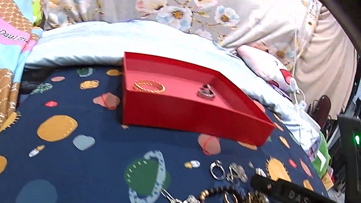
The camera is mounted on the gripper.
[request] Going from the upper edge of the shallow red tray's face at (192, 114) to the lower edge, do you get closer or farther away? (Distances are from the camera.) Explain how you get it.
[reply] Normal (right, down, forward): x=0.23, y=0.49, z=-0.84
Result: farther away
